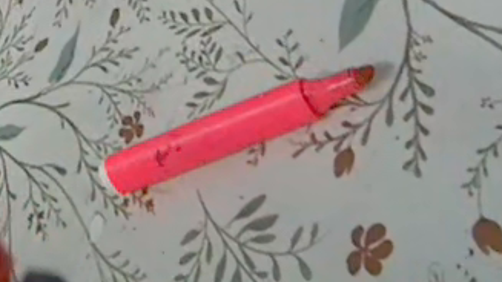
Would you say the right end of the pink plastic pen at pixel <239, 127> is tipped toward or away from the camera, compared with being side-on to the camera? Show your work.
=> Ends: right <376, 72>; left <106, 180>
Axis, left to right (right, down, forward): (0.84, -0.34, -0.43)
Result: toward
